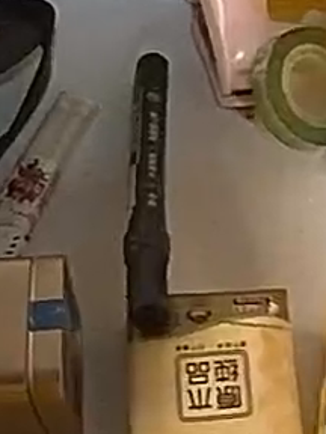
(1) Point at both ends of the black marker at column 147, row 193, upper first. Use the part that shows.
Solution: column 152, row 53 and column 150, row 334
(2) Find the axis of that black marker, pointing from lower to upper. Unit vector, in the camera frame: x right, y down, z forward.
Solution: (-0.02, -0.71, 0.71)
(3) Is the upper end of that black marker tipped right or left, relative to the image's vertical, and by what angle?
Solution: 0 degrees
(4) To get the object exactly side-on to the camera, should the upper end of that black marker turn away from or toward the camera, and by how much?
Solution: turn it toward the camera by 48 degrees
